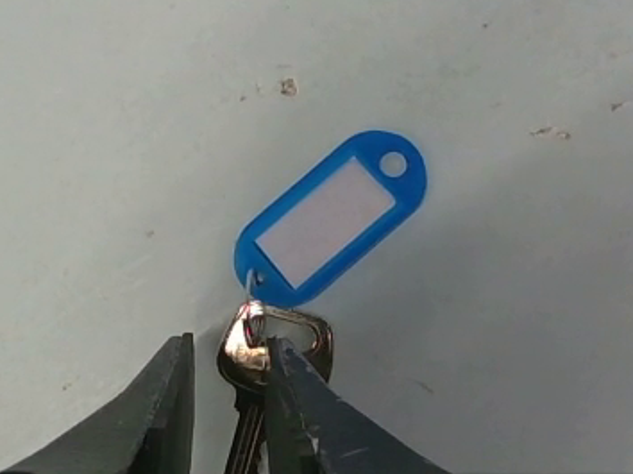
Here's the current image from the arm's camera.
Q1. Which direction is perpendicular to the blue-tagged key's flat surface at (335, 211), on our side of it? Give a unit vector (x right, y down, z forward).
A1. x=-0.04, y=-0.15, z=-0.99

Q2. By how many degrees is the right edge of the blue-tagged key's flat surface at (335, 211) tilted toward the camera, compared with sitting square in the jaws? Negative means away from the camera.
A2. 8

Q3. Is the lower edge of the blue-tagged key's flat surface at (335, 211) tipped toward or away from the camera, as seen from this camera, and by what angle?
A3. Toward by 10°

